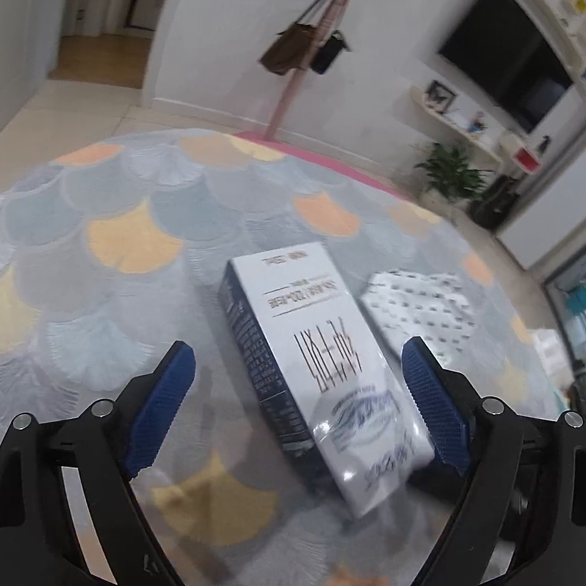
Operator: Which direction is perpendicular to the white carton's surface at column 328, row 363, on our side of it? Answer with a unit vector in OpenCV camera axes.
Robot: x=0.36, y=-0.45, z=-0.82
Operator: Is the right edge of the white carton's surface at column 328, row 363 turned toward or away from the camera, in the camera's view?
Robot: away
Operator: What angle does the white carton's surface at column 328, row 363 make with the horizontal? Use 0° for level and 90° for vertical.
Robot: 3°
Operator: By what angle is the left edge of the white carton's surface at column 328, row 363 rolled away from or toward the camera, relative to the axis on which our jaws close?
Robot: toward by 21°
